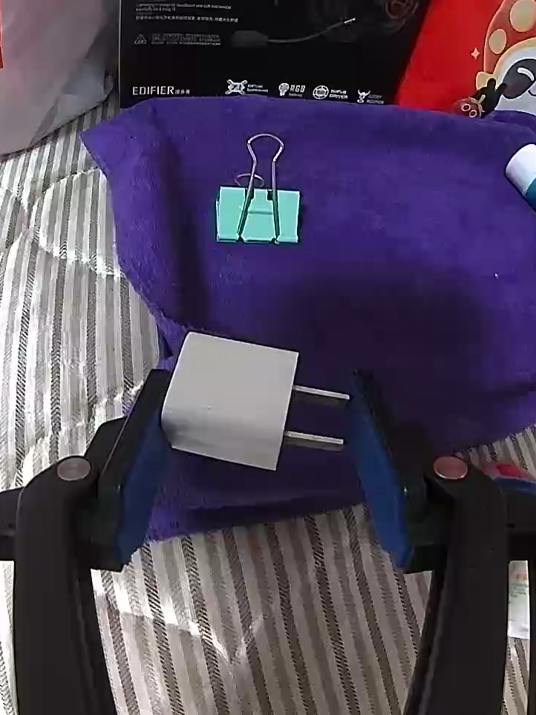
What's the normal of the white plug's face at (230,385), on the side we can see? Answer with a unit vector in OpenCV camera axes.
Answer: x=0.04, y=-0.38, z=-0.92
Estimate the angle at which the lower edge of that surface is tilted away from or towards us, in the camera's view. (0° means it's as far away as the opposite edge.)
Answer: towards us by 19°
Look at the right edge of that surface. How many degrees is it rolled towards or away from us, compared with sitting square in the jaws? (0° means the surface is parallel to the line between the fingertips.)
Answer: 0°
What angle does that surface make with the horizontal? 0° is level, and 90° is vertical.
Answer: 8°
